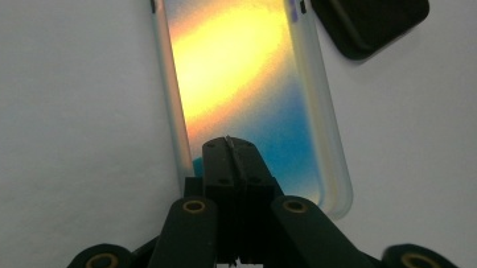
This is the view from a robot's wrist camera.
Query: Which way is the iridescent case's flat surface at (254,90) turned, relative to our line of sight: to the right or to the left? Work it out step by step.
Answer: Normal (right, down, forward): [0.45, -0.25, -0.86]
Result: right
